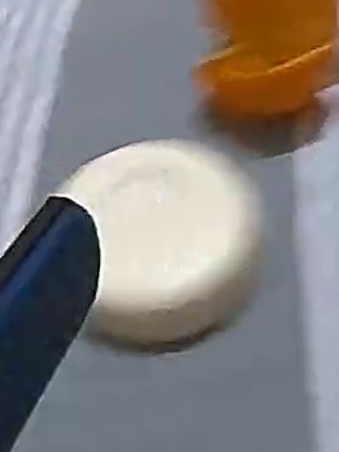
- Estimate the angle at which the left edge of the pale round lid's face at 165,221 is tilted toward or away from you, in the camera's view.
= Away by 13°.
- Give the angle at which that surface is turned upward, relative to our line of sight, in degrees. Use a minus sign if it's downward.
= 34
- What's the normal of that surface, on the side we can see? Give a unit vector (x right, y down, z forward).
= x=-0.19, y=-0.55, z=-0.81
